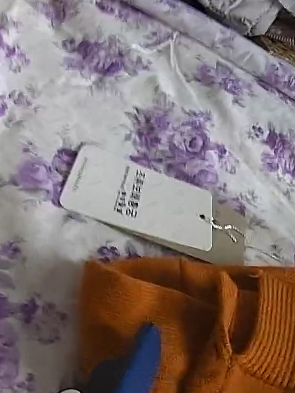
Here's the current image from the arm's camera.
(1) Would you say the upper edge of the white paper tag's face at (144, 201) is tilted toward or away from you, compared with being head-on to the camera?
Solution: away from me
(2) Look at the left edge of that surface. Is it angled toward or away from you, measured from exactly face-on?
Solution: toward me
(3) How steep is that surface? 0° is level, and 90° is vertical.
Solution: 1 degree
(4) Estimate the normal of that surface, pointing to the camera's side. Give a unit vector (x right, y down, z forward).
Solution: x=0.34, y=-0.59, z=-0.73
